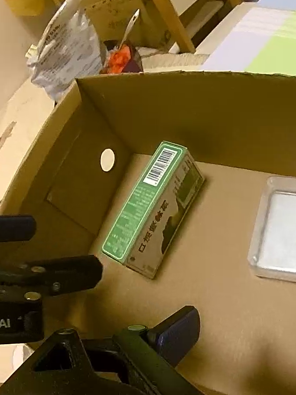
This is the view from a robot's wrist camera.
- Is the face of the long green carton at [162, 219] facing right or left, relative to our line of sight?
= right
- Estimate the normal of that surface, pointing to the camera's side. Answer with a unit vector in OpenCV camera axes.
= (0.73, 0.28, -0.63)
